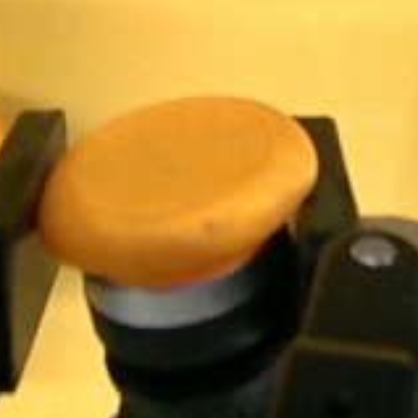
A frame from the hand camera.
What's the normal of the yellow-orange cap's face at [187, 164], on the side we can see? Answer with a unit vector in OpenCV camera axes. (-0.15, -0.78, -0.60)
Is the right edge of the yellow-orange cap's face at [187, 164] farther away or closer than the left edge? Closer.
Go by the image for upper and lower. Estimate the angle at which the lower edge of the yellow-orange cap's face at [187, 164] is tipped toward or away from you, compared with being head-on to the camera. 55° toward me.
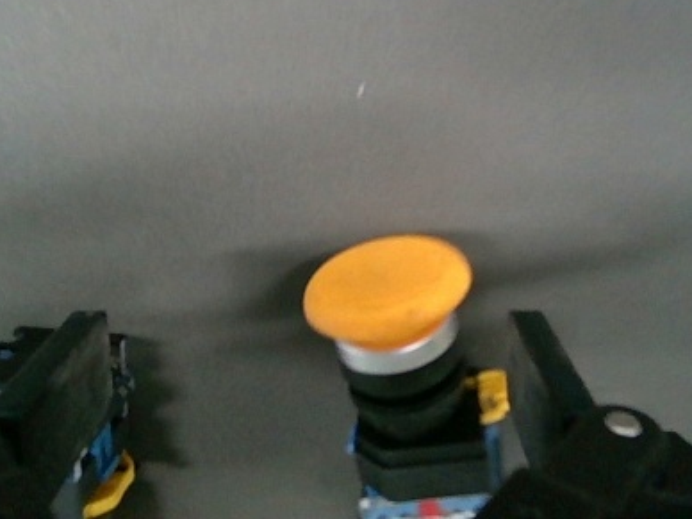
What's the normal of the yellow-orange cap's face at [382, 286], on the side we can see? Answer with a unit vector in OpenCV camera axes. (-0.17, -0.76, -0.63)
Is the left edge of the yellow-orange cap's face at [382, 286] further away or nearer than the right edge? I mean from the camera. Further away.
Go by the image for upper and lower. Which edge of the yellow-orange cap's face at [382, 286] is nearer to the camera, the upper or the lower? The lower edge.
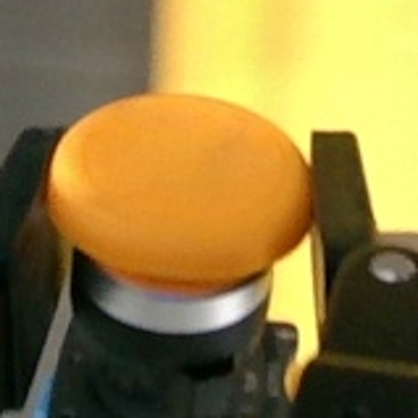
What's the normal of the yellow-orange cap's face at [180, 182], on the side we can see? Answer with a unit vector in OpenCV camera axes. (0.05, -0.70, -0.71)
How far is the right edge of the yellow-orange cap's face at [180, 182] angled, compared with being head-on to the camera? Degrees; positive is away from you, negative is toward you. 2
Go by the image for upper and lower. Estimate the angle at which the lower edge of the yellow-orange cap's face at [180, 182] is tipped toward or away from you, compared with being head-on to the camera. 46° toward me.
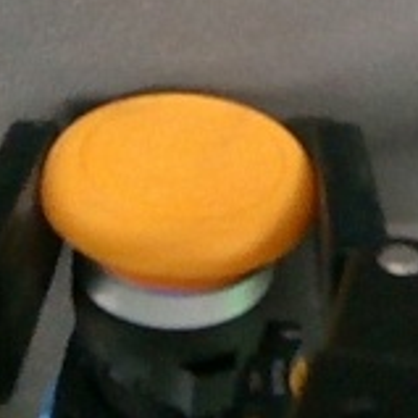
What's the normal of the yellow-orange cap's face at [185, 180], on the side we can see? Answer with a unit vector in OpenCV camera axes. (0.00, -0.62, -0.78)
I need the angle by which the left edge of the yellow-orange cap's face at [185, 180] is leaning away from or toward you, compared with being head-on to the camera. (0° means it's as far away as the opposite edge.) 1° away from me.
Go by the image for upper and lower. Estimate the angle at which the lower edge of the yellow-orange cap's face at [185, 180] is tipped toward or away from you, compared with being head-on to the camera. 40° toward me.
